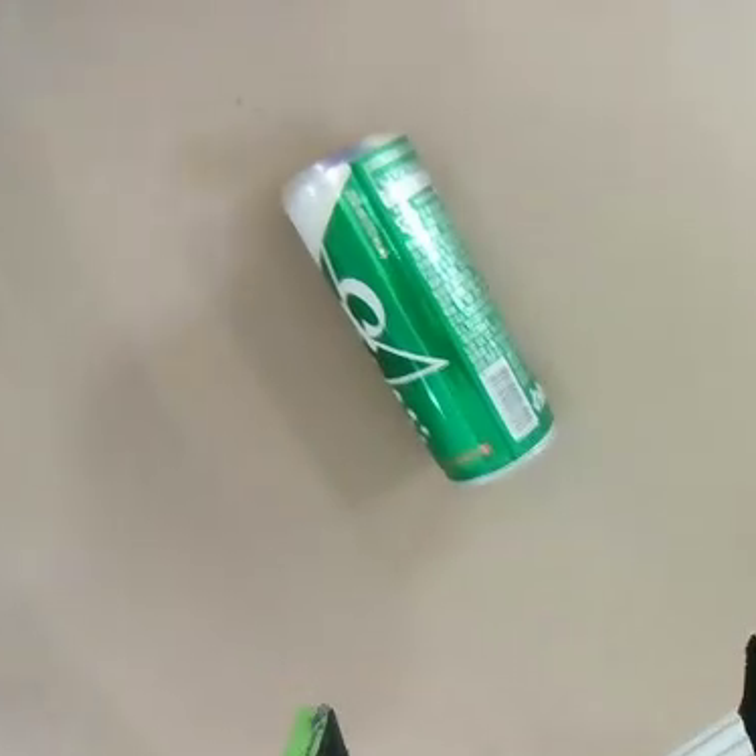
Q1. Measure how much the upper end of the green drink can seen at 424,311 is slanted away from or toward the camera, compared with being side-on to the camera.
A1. Toward by 7 degrees

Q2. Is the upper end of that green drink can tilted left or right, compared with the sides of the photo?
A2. Left

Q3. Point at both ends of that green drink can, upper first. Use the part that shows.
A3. 340,150 and 507,472

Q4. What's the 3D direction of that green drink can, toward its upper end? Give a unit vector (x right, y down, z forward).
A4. x=-0.48, y=-0.86, z=-0.17

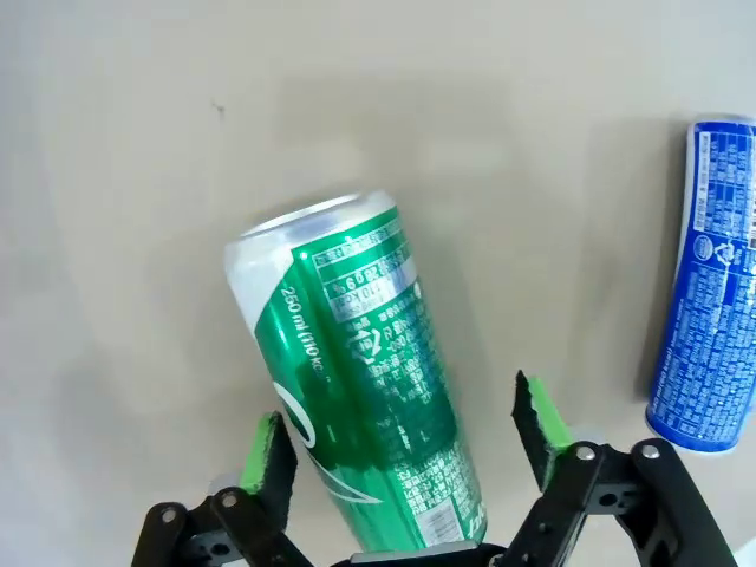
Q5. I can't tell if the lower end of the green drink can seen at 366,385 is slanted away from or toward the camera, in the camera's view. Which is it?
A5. Away

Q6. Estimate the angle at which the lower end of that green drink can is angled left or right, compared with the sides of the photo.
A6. Right by 22 degrees

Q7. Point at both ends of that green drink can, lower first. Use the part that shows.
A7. 438,559 and 299,208

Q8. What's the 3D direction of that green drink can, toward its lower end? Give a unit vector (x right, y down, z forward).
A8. x=0.32, y=0.92, z=0.21

